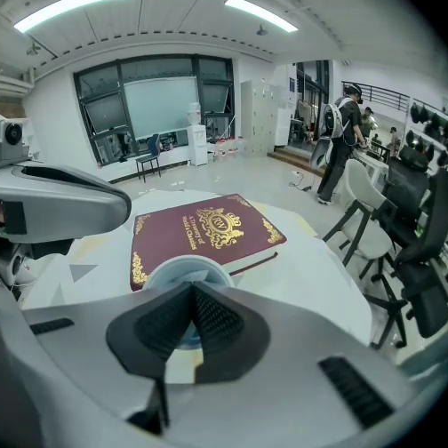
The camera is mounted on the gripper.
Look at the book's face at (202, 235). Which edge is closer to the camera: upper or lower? lower
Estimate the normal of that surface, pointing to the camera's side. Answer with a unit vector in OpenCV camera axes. x=0.07, y=-0.74, z=-0.67
